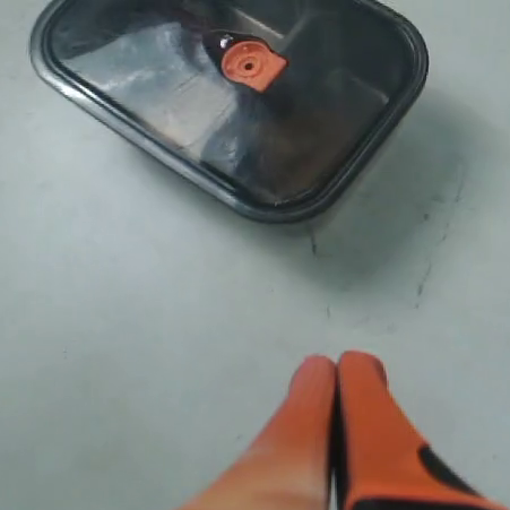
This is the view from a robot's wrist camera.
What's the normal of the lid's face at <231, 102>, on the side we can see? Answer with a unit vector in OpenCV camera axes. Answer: [-0.18, -0.29, -0.94]
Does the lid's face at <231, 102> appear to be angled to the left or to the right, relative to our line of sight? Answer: left
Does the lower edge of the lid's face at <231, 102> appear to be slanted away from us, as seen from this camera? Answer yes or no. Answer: no
